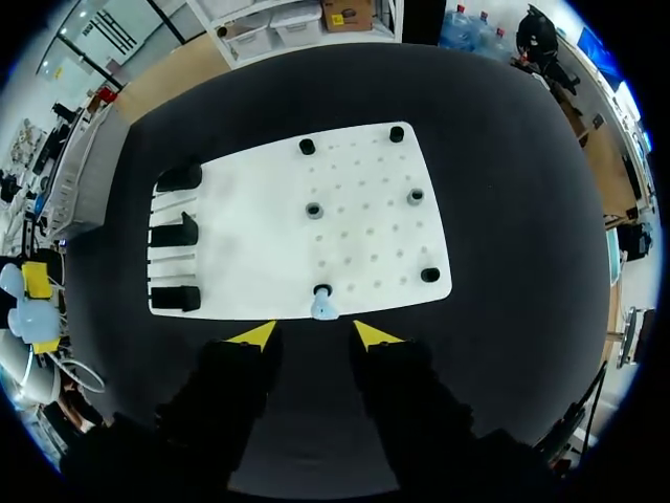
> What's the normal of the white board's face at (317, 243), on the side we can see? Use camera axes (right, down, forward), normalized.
x=-0.10, y=-0.13, z=-0.99
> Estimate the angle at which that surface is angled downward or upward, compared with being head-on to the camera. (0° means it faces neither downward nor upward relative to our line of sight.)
upward by 10°
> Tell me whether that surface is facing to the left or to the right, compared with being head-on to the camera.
to the left
